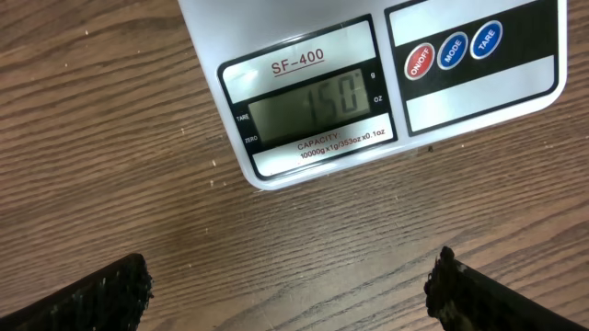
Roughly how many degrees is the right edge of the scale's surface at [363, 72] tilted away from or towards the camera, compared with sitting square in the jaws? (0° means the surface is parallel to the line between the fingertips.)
1 deg away from the camera
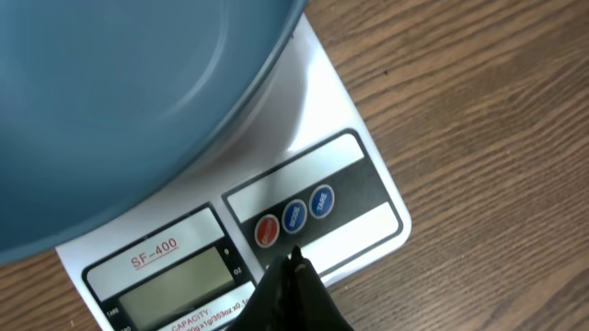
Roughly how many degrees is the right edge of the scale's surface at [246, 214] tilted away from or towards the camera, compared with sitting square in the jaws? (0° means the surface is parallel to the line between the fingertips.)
2 deg away from the camera
